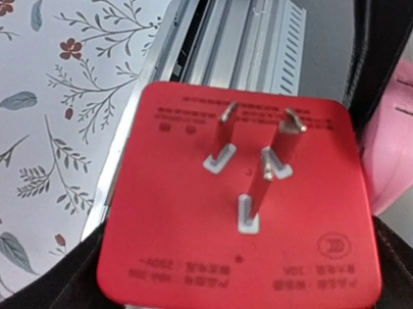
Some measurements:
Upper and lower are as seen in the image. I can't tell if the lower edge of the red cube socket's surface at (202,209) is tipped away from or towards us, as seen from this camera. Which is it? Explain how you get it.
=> Normal (right, down, forward): x=0.02, y=-0.49, z=-0.87
Result: Towards us
